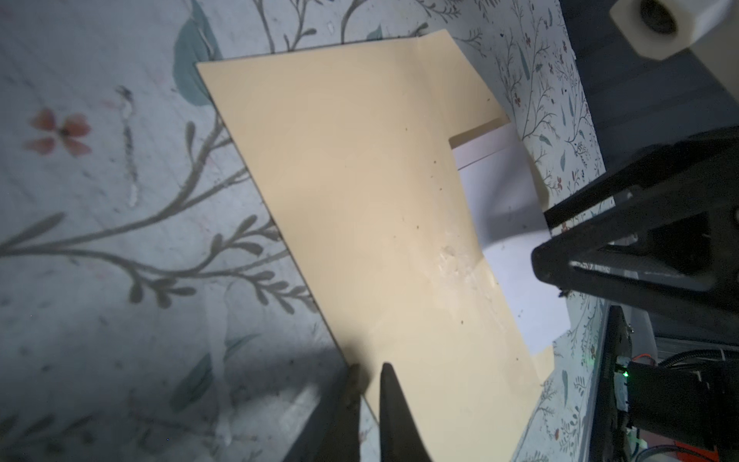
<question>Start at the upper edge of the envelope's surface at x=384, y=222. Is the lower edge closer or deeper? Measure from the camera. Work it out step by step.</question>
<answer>Normal (right, down, forward): (0.57, -0.11, -0.81)
Result: closer</answer>
